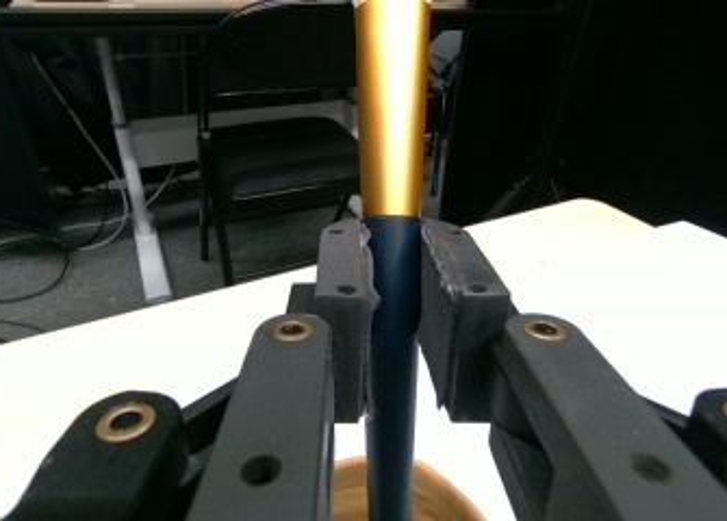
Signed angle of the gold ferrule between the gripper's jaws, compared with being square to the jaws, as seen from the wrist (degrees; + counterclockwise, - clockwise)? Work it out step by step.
Ends: upper <395, 0>; lower <389, 216>
Axis, lower to upper (right, down, forward): (0.02, -0.99, -0.11)
Fingers: (-0.01, -0.30, 0.95)
Result: -1
